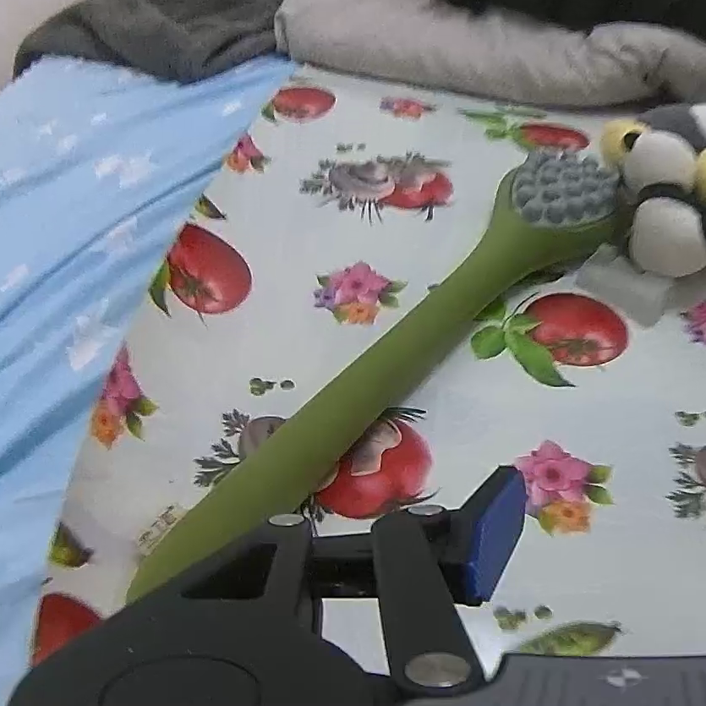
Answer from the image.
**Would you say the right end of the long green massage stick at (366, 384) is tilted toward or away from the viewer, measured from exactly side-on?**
away

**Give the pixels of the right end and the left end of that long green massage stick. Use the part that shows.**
(614, 169) and (143, 614)

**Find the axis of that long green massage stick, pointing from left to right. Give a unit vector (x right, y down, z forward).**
(0.66, -0.56, 0.50)

